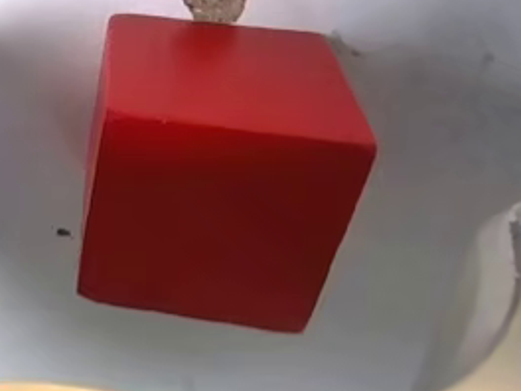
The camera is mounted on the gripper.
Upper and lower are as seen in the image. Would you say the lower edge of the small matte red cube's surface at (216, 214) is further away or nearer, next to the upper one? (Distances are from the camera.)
further away
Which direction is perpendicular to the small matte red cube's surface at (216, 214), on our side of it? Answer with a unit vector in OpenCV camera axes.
(0.11, 0.53, -0.84)
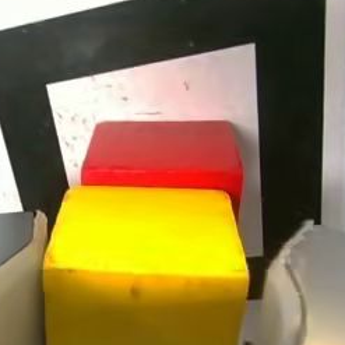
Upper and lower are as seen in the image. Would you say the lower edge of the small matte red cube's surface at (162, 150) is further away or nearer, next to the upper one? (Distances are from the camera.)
nearer
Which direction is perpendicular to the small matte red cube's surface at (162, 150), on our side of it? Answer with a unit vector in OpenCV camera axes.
(0.03, -0.92, -0.39)
